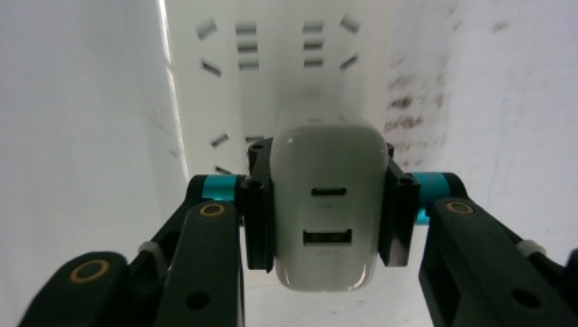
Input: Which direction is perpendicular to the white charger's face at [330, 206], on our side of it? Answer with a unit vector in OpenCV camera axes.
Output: x=0.04, y=0.29, z=-0.96
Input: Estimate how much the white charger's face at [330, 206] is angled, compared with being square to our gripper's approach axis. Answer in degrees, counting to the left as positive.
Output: -2
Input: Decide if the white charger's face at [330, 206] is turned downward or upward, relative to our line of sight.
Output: down
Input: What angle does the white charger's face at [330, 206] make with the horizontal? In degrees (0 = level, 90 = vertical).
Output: 4°
